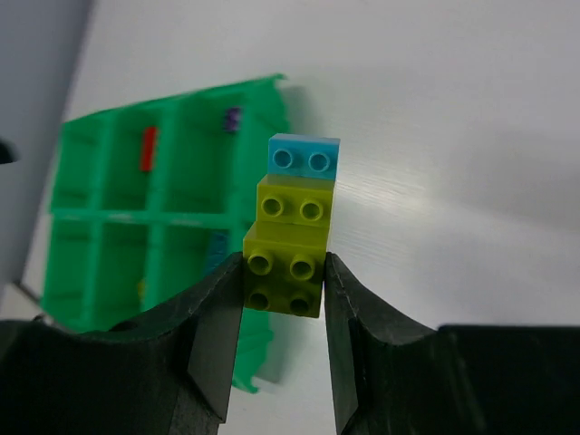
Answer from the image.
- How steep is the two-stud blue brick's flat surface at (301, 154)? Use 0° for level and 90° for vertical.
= 30 deg
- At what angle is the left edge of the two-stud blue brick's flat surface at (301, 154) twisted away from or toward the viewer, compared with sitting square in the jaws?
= away by 5 deg
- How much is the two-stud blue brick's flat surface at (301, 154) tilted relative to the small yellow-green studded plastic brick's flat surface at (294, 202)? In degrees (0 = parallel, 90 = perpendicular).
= 3 deg
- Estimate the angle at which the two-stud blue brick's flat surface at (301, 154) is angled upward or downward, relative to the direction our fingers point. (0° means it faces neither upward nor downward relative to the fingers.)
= up by 39 deg
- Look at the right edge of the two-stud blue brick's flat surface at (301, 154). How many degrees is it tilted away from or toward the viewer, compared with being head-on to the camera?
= toward by 5 deg
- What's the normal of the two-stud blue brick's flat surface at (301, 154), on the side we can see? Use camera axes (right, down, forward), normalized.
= [-0.12, 0.20, -0.97]
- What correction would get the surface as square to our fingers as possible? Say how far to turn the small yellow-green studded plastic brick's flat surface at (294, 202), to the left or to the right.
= turn it right by 10 deg
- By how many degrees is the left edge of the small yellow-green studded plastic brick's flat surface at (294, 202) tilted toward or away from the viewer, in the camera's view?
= away by 9 deg
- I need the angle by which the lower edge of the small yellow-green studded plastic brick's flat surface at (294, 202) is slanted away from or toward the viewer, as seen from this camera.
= away by 10 deg
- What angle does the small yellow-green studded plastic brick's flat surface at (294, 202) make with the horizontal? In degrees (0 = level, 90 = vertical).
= 28 deg
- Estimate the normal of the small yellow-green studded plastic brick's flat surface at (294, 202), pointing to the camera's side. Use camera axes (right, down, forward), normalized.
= [-0.17, 0.22, -0.96]
